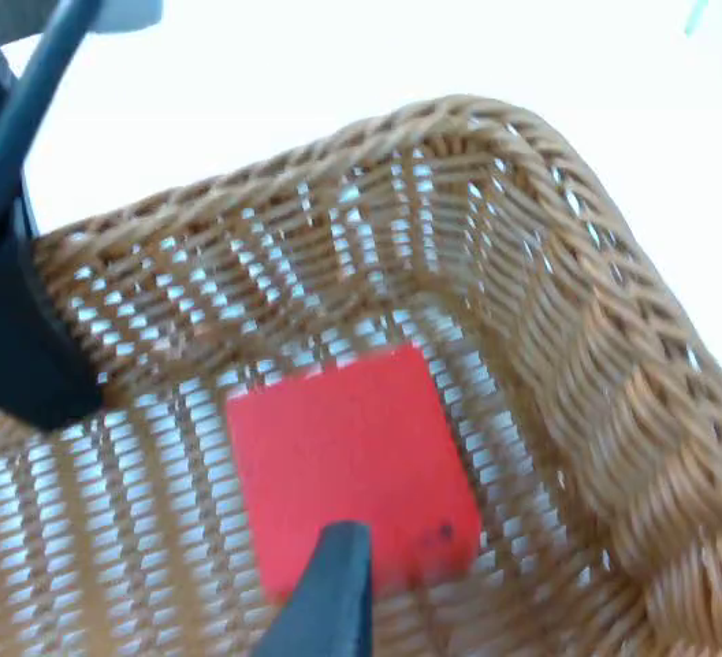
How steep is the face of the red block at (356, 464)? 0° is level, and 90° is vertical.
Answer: 3 degrees
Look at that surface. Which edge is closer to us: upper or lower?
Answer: the lower edge
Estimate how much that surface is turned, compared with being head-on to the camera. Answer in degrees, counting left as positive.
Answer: 3
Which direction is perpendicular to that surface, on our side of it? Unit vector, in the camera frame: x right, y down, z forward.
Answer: (-0.04, -0.44, -0.90)
